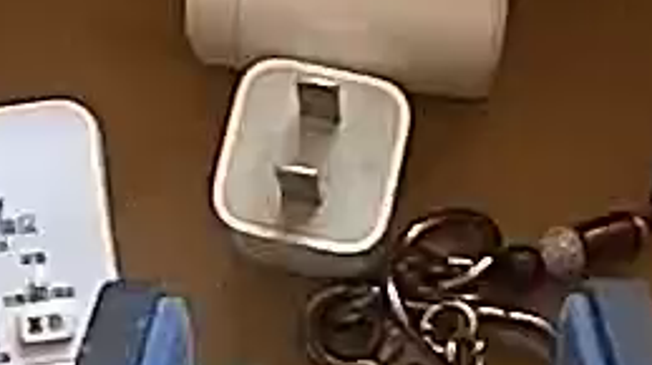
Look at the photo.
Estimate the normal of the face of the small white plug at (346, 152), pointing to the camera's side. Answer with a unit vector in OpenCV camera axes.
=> (-0.05, -0.23, -0.97)
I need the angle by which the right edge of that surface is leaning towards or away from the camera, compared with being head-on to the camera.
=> 2° towards
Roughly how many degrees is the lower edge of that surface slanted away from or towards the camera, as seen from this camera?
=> 14° towards
